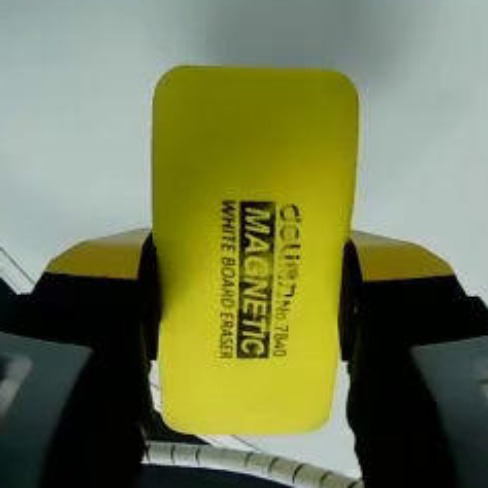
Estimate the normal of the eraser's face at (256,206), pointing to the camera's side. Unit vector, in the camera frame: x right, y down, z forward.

[0.03, 0.22, -0.98]

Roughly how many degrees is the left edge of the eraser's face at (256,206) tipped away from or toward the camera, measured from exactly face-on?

3° toward the camera

